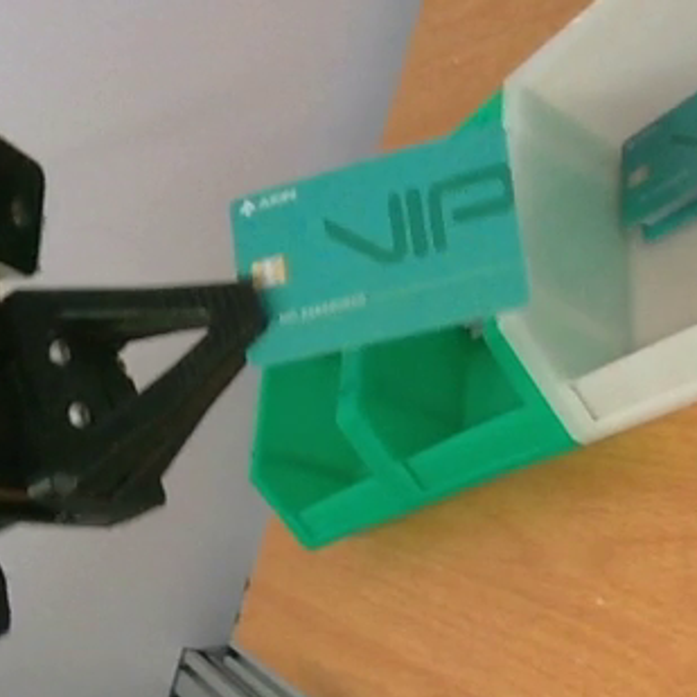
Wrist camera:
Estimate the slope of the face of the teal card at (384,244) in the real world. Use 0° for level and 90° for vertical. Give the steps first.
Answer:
Normal (right, down, forward): [-0.28, -0.18, -0.94]
Up: [-0.83, -0.33, -0.45]
Result: 44°
